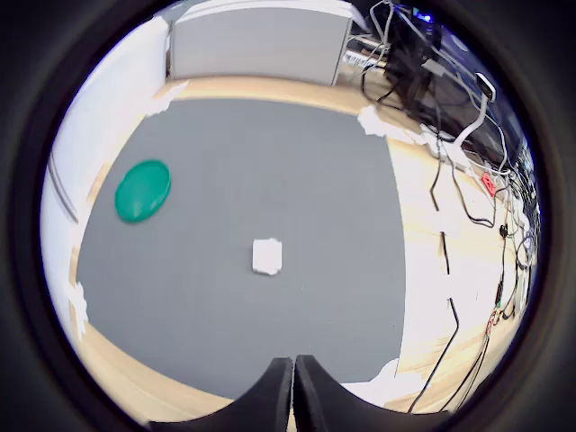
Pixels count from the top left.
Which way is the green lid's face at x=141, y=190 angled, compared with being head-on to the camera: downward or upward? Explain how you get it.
Normal (right, down, forward): (0.09, -0.50, -0.86)
Result: Upward
